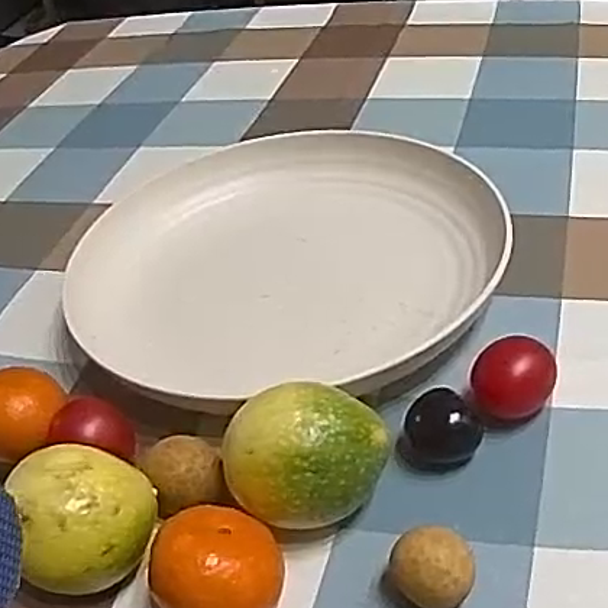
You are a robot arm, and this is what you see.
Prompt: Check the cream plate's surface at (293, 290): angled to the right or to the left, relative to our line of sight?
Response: Left.

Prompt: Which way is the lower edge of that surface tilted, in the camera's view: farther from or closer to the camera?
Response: Closer.

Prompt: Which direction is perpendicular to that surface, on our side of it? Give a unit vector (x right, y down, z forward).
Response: (-0.16, -0.76, -0.63)

